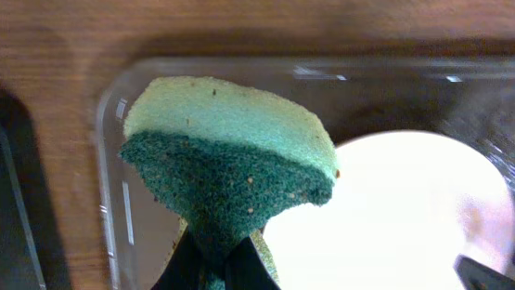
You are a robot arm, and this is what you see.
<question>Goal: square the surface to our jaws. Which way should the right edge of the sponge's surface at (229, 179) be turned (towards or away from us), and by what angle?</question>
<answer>Turn it 4 degrees away from us.</answer>
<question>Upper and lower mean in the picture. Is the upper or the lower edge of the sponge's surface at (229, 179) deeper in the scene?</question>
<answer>The lower edge.</answer>
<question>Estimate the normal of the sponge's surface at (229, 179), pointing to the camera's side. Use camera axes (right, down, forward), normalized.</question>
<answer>x=0.04, y=0.37, z=-0.93</answer>
